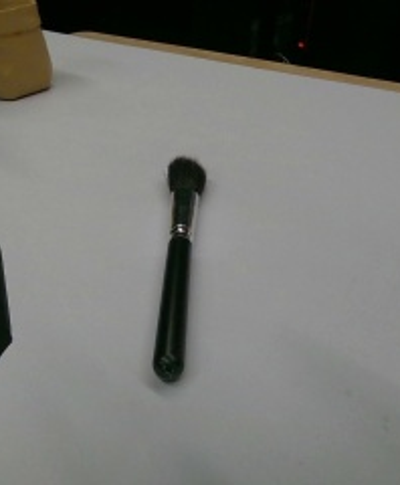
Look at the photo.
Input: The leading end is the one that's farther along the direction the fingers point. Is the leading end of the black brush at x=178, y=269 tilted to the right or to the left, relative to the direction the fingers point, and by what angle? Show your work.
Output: Ends: upper x=190, y=158; lower x=165, y=382
Axis, lower to upper (right, down, forward): [0.03, -0.62, 0.78]
Fingers: [-0.05, -0.31, 0.95]
Result: 5 degrees right
